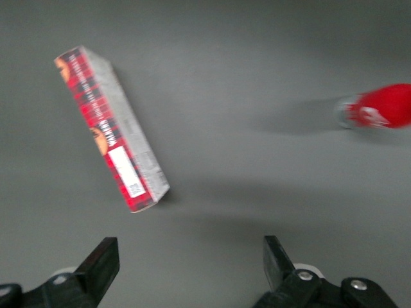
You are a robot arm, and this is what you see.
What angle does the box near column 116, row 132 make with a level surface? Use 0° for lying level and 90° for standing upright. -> 1 degree
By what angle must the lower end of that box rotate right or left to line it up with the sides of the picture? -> Turn it left by 26 degrees
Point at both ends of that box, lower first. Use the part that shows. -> column 152, row 205 and column 75, row 47
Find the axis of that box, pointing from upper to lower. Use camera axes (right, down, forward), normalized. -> x=0.42, y=0.91, z=0.06
